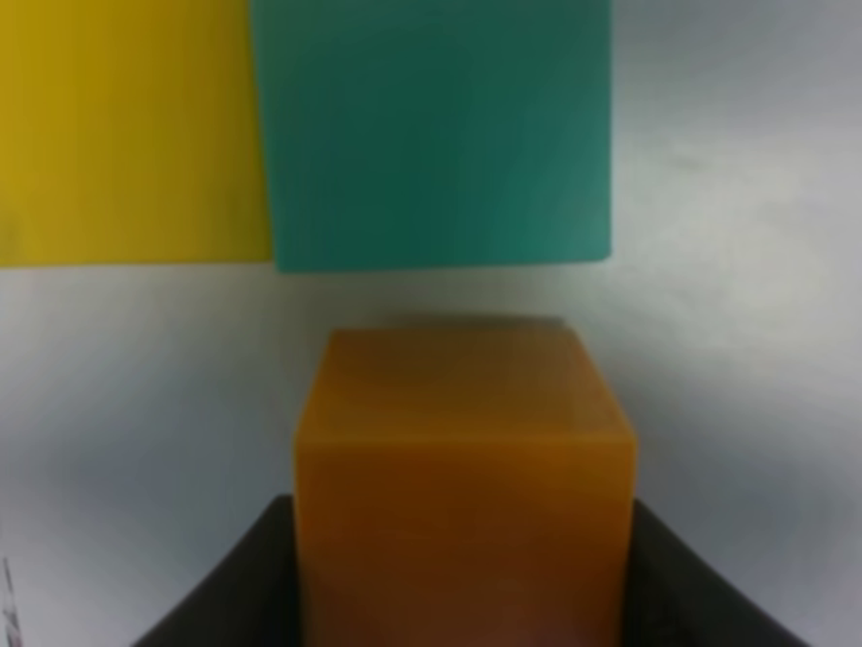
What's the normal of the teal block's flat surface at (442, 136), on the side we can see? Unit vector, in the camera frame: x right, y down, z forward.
(-0.10, 0.20, -0.97)
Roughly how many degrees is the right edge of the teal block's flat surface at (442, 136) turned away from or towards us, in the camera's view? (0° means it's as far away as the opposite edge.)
5° towards us
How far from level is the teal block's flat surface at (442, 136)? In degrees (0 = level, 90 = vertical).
4°
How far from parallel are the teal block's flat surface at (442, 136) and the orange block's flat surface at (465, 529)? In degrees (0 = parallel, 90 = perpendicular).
9°
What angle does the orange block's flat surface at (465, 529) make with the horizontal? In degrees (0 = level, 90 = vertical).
8°
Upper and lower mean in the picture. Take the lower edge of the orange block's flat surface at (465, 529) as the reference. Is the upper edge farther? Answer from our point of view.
Nope
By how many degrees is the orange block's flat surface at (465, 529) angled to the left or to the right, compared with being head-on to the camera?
5° to the right
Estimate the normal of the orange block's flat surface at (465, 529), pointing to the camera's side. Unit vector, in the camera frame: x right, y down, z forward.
(0.04, 0.27, -0.96)
